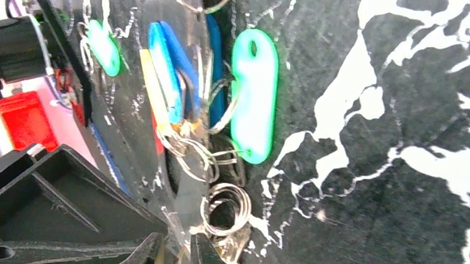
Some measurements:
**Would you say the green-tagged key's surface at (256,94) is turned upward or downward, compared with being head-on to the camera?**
down

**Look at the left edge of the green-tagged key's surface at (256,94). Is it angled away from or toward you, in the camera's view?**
away

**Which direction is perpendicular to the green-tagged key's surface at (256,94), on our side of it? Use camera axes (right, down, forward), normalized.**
(-0.78, 0.22, -0.58)

